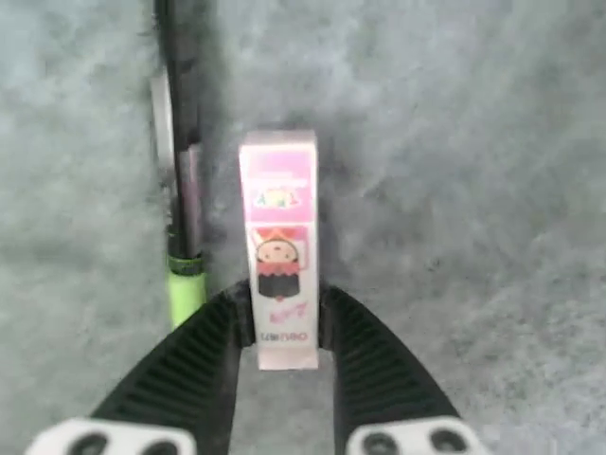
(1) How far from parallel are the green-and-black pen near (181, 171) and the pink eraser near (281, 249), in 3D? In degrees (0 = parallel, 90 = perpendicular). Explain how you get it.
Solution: Ends: lower (188, 326); upper (172, 0)
Axis, upper to lower (right, down, forward): x=-0.07, y=0.91, z=0.41
Other ends: upper (273, 130); lower (288, 370)
Other axis, lower to upper: x=-0.02, y=-0.85, z=-0.53
Result: 9 degrees.
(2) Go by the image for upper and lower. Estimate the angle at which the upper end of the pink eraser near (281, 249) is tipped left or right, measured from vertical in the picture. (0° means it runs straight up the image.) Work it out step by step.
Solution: Ends: upper (273, 130); lower (288, 370)
Result: 4 degrees left.
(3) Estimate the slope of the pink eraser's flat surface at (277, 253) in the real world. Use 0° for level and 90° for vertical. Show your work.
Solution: Normal (right, down, forward): x=-0.05, y=0.53, z=-0.85
Up: x=-0.04, y=0.44, z=-0.90
Result: 6 degrees.
